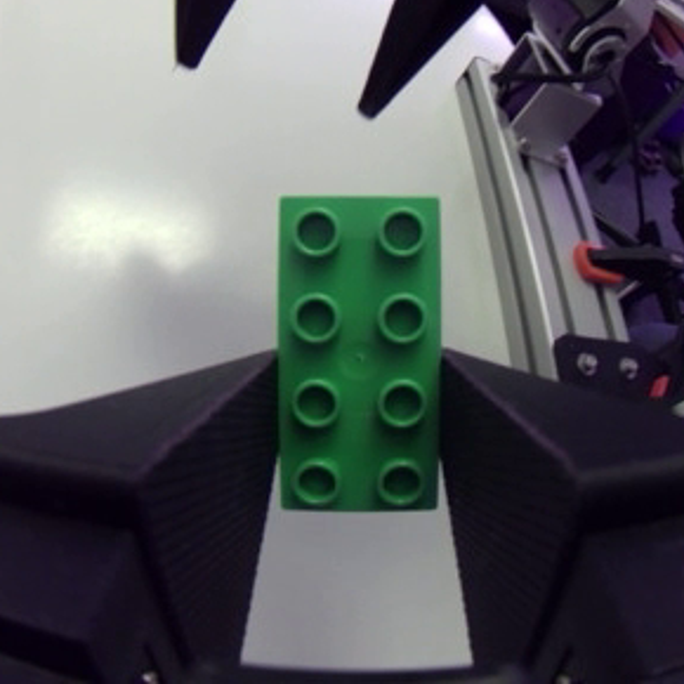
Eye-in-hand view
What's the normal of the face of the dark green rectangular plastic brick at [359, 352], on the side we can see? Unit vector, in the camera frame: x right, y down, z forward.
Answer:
[-0.09, 0.01, -1.00]
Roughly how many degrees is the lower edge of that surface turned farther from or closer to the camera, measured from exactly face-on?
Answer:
2° farther.
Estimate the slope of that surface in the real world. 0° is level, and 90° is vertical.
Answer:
36°.
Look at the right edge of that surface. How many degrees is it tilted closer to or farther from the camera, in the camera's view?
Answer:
3° closer.
